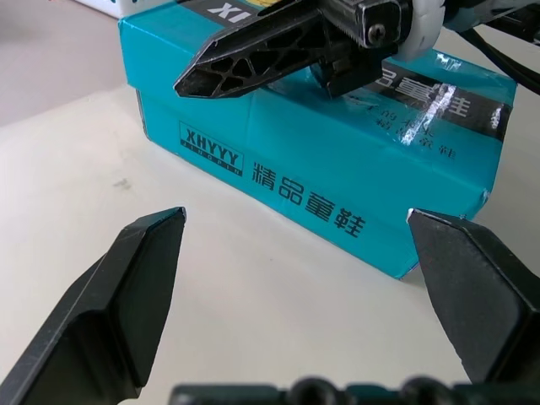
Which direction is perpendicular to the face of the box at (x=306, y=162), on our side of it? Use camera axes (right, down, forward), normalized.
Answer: x=-0.50, y=0.60, z=-0.62
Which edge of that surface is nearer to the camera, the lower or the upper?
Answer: upper
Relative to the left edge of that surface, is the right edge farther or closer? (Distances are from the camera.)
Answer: closer
